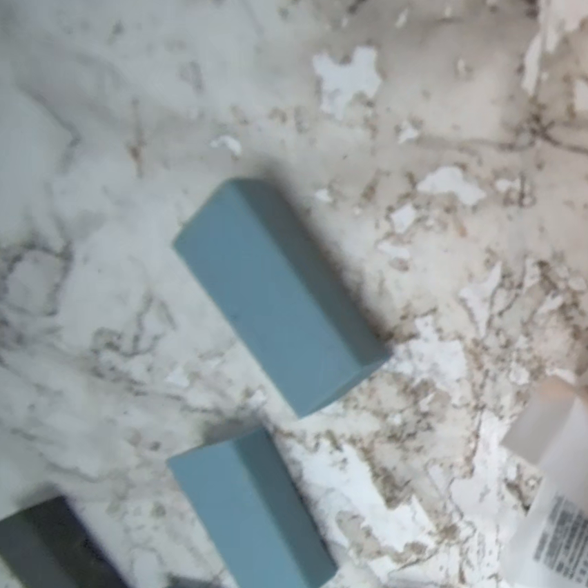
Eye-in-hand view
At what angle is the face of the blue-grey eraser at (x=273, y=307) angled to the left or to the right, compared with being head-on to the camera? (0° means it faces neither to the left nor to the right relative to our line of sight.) 48° left
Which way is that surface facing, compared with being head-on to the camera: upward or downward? down
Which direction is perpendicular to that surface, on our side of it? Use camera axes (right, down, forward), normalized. (-0.72, 0.18, -0.67)
